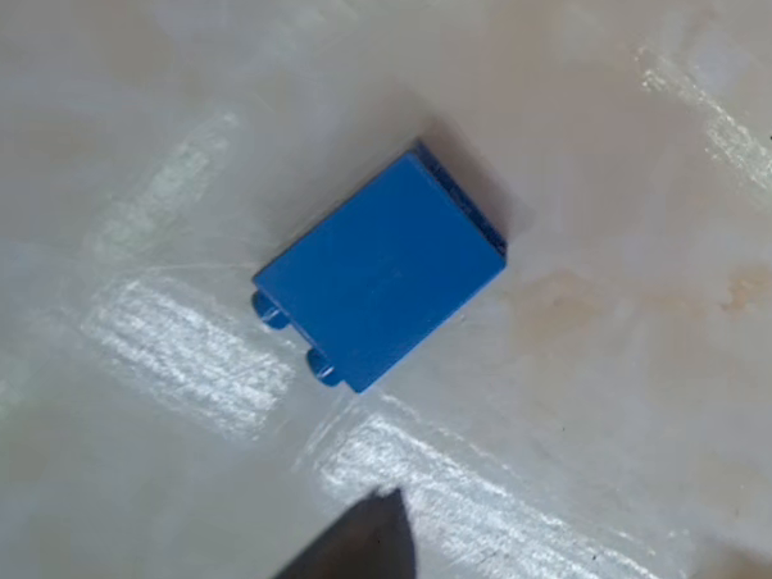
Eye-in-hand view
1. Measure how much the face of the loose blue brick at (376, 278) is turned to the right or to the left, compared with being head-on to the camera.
Left by 8°
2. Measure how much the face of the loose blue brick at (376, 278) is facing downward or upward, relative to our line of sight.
Down by 17°
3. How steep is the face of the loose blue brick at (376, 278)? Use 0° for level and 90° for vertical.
0°
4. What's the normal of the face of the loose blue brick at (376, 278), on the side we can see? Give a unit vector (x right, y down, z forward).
x=-0.12, y=0.30, z=-0.95
